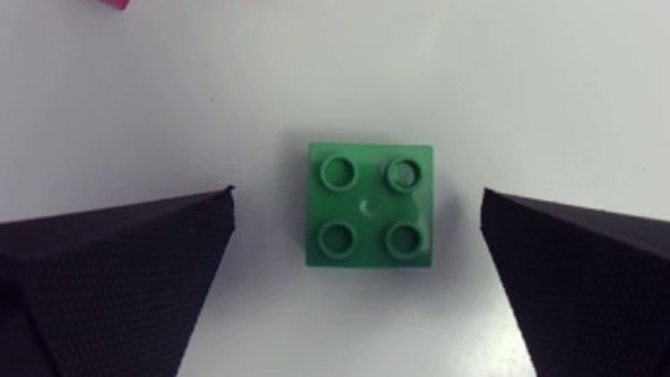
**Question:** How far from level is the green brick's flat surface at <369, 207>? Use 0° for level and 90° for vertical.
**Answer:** 3°

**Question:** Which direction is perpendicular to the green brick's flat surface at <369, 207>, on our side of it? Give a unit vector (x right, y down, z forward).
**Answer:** x=-0.06, y=-0.04, z=-1.00

